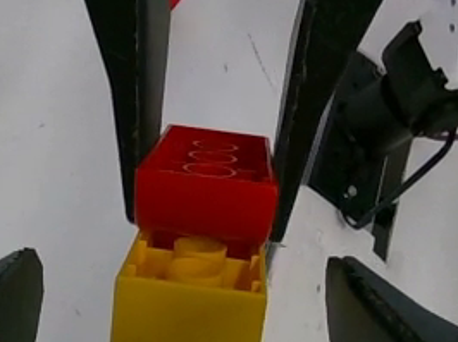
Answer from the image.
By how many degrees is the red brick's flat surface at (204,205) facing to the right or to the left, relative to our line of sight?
to the left by 4 deg
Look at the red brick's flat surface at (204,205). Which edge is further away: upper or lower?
the lower edge
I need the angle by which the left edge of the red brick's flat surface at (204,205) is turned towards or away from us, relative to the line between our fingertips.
away from us by 3 deg
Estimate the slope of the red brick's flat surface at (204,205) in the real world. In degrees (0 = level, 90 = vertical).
59 deg
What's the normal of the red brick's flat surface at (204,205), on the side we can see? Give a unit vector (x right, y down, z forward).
(-0.03, 0.36, -0.93)
